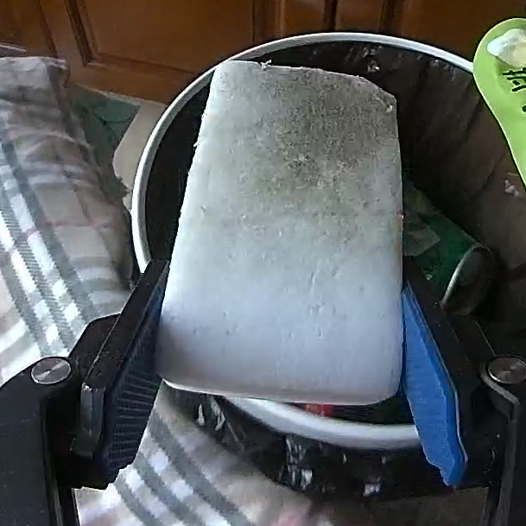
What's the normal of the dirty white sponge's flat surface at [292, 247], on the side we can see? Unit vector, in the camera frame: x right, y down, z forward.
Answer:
(0.05, -0.34, -0.94)
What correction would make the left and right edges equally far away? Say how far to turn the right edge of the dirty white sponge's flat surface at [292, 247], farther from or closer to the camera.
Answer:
turn it closer to the camera by 6 deg
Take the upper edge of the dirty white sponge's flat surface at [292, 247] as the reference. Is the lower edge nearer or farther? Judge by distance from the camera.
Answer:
nearer
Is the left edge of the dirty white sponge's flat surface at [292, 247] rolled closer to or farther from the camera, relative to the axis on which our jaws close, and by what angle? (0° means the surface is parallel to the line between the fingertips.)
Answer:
closer by 3 deg
